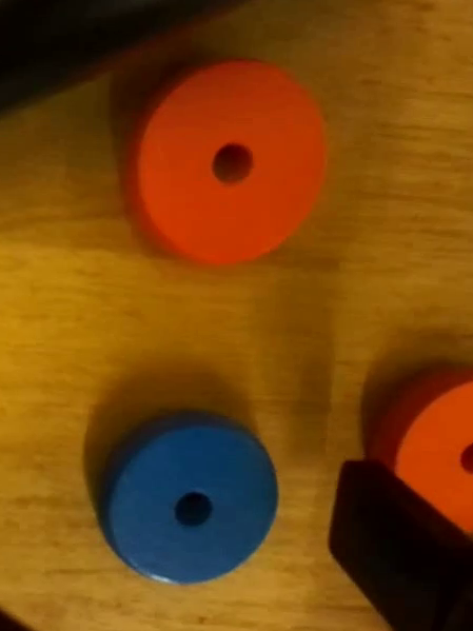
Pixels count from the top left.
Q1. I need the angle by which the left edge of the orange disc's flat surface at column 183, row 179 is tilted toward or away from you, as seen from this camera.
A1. 19 degrees toward

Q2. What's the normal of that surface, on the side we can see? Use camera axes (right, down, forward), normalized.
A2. (0.39, 0.18, -0.90)

